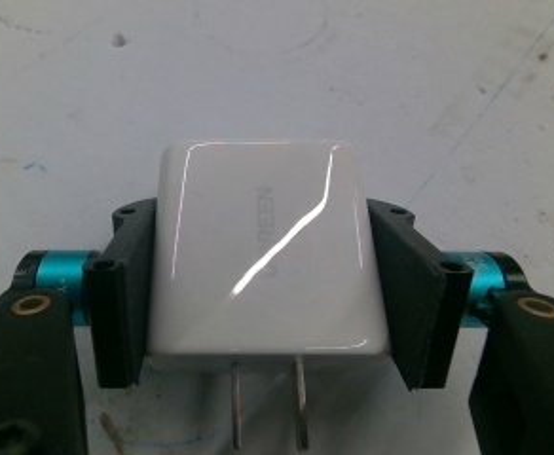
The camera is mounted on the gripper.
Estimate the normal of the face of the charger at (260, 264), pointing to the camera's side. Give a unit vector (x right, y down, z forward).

(0.11, -0.41, -0.91)

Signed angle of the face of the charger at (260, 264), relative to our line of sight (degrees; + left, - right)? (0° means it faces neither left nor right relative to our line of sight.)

-5

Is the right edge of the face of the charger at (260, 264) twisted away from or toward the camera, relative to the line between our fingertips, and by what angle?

Toward the camera by 1°.

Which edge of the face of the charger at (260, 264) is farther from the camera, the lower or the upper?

The upper edge.

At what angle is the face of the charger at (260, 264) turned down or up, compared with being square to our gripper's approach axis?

Up by 42°.

